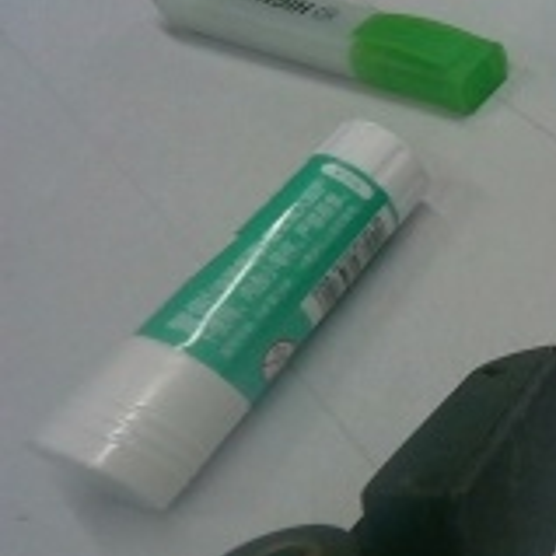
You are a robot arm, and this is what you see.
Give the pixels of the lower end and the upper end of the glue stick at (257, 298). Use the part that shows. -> (92, 484) and (398, 139)
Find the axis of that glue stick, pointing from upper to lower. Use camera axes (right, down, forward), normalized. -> [-0.58, 0.75, -0.33]
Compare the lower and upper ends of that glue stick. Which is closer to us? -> the lower end
